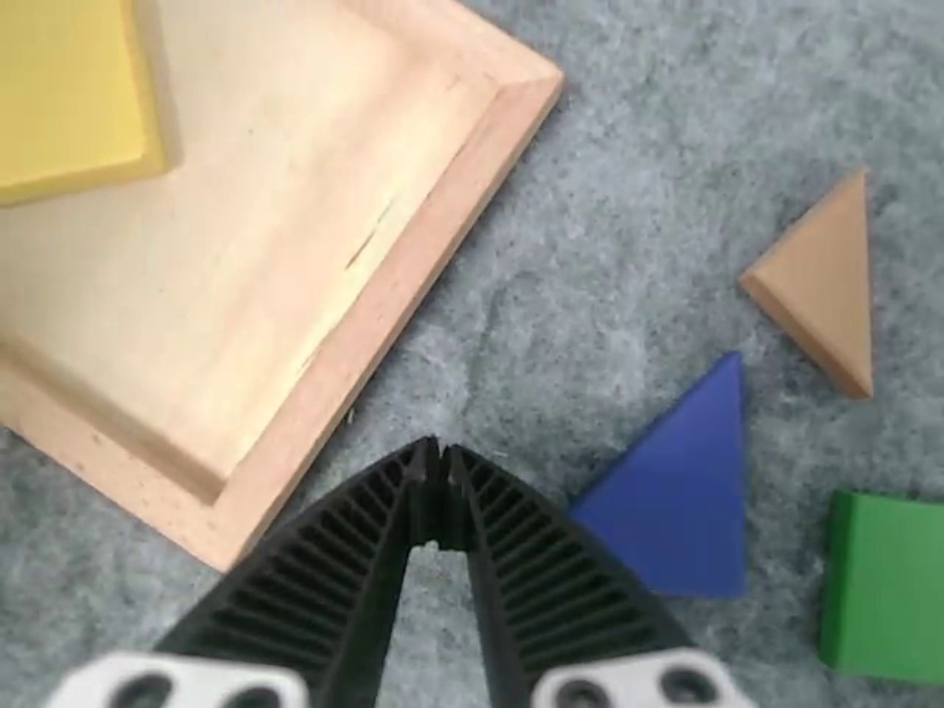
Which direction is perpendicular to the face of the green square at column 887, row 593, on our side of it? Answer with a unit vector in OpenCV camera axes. (-0.01, -0.05, -1.00)
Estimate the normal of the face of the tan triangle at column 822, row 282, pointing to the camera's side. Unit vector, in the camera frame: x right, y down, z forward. (0.07, -0.10, -0.99)
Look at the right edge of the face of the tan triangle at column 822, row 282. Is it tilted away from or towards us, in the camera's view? away
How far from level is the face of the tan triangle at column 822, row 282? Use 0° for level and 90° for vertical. 4 degrees
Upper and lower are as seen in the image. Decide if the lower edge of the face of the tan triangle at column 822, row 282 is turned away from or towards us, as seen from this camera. towards
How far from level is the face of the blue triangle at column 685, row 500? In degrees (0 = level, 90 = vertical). 2 degrees
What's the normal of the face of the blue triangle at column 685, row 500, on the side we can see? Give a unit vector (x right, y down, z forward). (-0.02, -0.06, -1.00)
